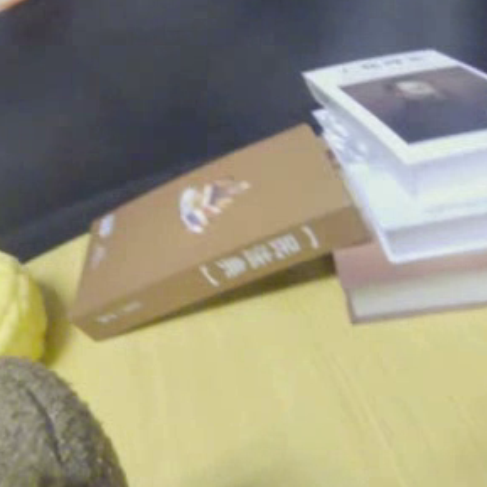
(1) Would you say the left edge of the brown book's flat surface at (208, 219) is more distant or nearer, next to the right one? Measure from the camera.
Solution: More distant.
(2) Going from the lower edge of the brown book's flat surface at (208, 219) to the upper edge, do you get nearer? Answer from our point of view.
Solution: No.
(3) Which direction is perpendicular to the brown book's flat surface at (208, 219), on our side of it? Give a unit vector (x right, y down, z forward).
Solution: (-0.46, -0.70, -0.55)
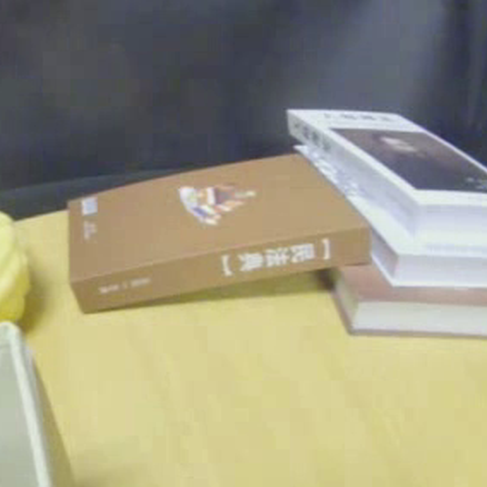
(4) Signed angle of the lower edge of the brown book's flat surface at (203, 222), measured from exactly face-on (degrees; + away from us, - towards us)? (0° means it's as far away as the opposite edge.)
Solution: -58
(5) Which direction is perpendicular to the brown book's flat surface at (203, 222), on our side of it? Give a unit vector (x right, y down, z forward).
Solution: (-0.12, -0.81, -0.57)
